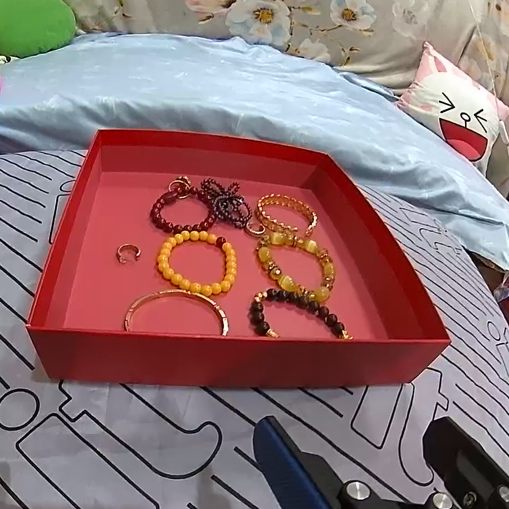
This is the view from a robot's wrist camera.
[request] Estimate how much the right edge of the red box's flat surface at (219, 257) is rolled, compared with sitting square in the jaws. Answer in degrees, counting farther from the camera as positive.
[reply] -3
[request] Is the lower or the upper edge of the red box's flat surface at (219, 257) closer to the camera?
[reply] Lower.
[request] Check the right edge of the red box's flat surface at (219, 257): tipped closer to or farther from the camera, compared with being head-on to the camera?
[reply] Farther.
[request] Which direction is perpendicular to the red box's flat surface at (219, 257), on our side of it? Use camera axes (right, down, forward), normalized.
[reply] x=0.25, y=-0.75, z=-0.62
